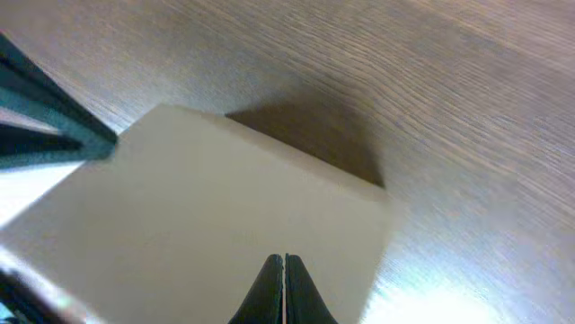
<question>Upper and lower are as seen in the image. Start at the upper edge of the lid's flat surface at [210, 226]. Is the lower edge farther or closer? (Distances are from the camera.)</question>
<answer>closer</answer>
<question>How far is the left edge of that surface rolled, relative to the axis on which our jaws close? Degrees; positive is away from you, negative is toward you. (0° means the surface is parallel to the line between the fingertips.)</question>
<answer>-6</answer>
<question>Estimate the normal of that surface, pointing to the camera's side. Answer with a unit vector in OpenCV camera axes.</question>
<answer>x=0.10, y=-0.62, z=-0.78</answer>
